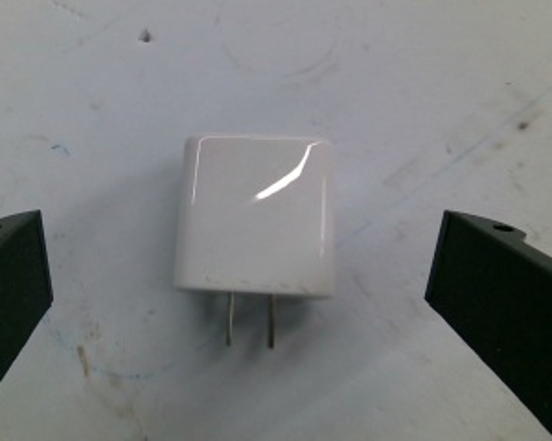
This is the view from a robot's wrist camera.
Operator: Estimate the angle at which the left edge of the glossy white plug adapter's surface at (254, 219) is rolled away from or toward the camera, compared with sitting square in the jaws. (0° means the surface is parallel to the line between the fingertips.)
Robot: 3° away
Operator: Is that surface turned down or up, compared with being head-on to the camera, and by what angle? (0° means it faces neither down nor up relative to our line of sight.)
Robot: 13° up
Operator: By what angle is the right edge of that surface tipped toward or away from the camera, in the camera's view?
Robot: 5° away
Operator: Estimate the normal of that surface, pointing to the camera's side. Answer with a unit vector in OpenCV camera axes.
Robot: [0.13, -0.22, -0.97]
